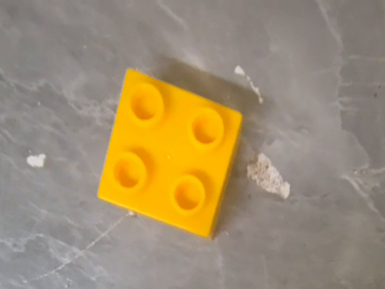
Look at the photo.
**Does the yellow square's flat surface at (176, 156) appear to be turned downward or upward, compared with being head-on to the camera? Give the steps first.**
Normal (right, down, forward): [-0.08, -0.25, -0.96]
Result: Upward.

